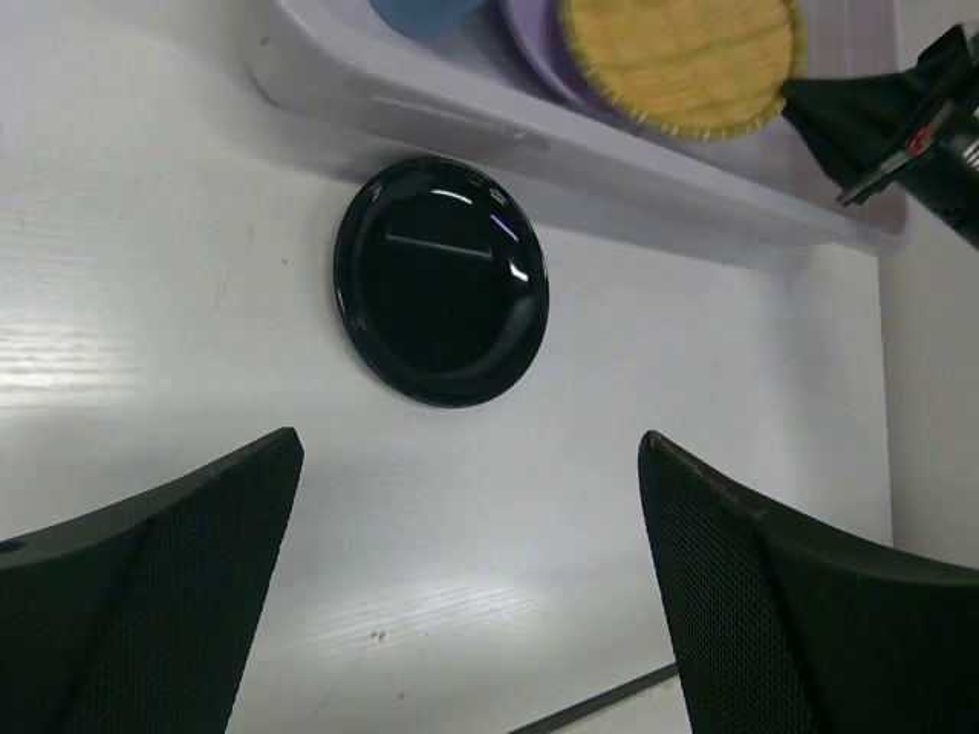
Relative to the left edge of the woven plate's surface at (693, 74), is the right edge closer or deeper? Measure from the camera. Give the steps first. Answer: Normal (right, down, forward): x=0.15, y=-0.12, z=-0.98
Result: Deeper
